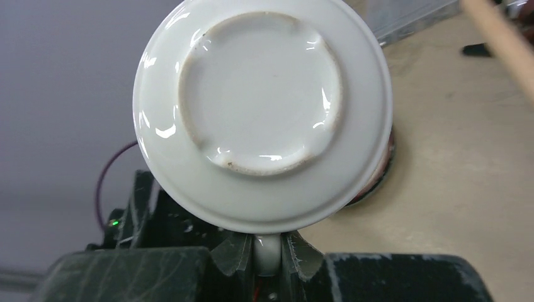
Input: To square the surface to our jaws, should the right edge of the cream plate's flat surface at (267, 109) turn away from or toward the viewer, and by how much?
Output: Turn it 1 degree away from the viewer.
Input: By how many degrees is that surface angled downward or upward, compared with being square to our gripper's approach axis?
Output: 40 degrees upward.
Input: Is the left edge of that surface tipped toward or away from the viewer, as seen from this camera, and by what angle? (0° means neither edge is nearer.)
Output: 1 degree away from the viewer.
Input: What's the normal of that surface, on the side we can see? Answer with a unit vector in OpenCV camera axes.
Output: (-0.02, 0.03, -1.00)
